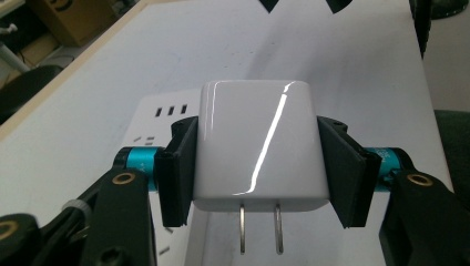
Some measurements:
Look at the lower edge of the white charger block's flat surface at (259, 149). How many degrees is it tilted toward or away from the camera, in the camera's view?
toward by 22 degrees
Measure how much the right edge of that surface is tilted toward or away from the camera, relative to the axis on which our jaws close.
toward by 1 degree
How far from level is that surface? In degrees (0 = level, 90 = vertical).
18 degrees
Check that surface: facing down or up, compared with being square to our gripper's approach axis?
up
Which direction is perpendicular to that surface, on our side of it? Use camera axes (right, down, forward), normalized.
[-0.02, -0.43, -0.90]
